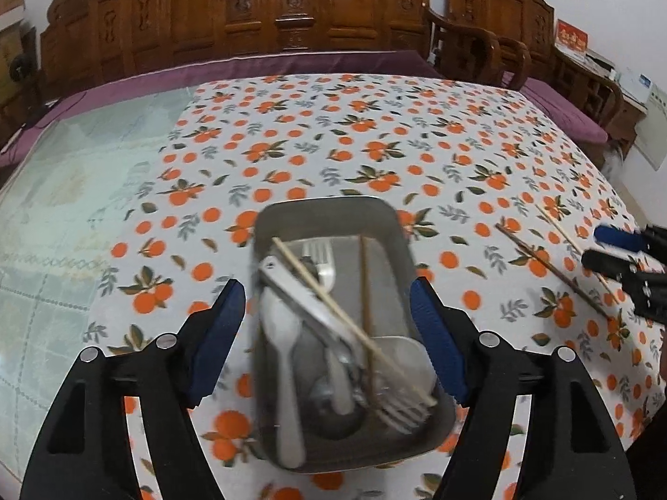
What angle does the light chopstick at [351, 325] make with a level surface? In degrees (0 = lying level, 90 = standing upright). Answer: 6°
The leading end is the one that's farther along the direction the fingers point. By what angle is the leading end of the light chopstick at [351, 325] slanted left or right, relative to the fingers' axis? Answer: left by 40°
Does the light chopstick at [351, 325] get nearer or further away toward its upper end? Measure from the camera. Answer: further away
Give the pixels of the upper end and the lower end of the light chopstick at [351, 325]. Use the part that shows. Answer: [273, 236] and [433, 407]
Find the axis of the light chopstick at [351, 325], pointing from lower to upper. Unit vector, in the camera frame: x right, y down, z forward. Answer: [-0.61, -0.60, 0.51]
